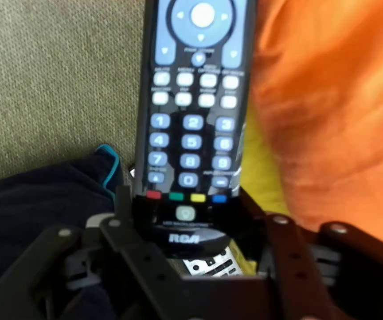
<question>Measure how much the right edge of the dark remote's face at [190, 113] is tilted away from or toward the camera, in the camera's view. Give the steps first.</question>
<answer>Normal (right, down, forward): [0.16, 0.20, -0.97]
Result: 9 degrees away</answer>
